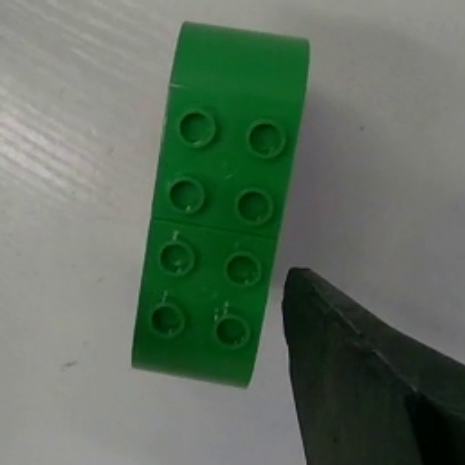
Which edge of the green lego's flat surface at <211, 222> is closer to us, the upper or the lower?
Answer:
Upper
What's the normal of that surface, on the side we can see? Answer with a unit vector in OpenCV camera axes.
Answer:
[0.01, 0.28, -0.96]
